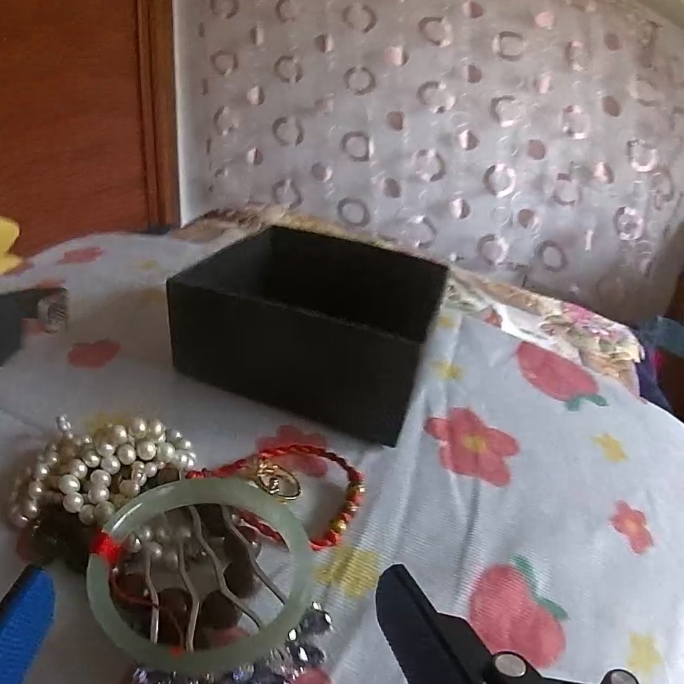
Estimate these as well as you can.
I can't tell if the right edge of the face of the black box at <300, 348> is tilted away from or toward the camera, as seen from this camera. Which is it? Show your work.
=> Normal (right, down, forward): x=-0.30, y=0.43, z=-0.85
Result: toward
